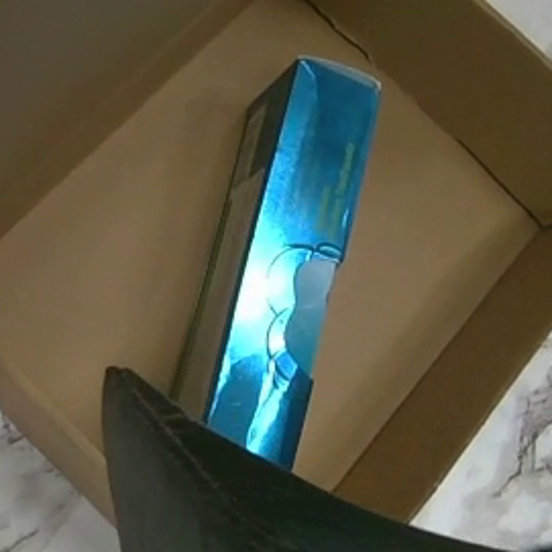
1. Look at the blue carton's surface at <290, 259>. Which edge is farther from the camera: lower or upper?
The upper edge
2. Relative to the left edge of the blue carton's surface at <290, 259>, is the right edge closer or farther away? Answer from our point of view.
Farther away
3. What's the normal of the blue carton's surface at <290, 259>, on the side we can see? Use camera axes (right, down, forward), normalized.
x=0.42, y=-0.26, z=-0.87
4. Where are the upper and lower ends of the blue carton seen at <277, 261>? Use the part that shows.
<322, 59> and <232, 453>
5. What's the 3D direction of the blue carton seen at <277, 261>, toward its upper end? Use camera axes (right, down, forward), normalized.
x=0.20, y=-0.91, z=0.36
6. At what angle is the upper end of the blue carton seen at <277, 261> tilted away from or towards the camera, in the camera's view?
24° away from the camera
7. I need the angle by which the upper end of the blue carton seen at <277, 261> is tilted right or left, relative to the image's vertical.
13° right
